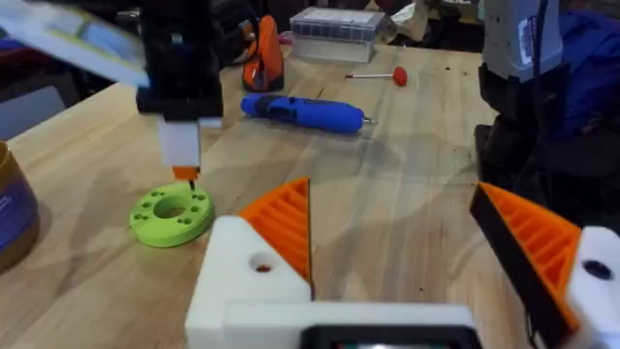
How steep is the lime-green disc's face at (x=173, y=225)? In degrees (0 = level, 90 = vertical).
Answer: 2 degrees
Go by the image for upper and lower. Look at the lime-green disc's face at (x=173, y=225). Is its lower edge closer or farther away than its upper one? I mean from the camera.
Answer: closer
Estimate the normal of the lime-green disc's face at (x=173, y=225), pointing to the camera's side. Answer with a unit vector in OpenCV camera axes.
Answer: x=-0.01, y=-0.78, z=-0.62
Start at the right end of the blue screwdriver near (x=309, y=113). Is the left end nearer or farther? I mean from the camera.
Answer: farther
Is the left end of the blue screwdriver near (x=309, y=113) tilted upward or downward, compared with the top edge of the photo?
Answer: up
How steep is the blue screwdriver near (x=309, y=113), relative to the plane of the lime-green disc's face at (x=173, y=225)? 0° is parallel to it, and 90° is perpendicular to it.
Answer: 2 degrees
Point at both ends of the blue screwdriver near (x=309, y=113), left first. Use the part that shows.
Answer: (x=241, y=102) and (x=376, y=123)
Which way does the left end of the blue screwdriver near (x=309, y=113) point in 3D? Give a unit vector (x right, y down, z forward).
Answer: x=-0.93, y=-0.20, z=0.31
